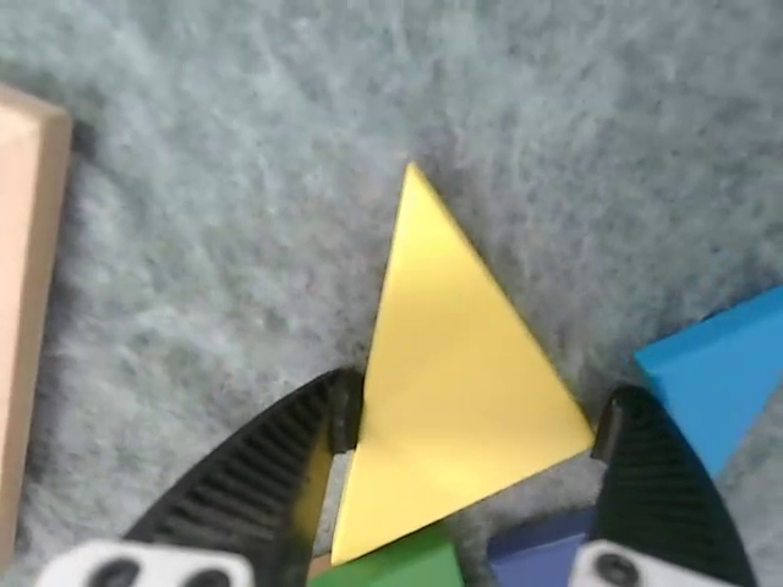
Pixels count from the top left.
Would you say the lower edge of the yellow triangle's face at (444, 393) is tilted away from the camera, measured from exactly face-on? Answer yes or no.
Yes.
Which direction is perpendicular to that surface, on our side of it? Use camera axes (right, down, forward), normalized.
x=-0.03, y=0.45, z=-0.90
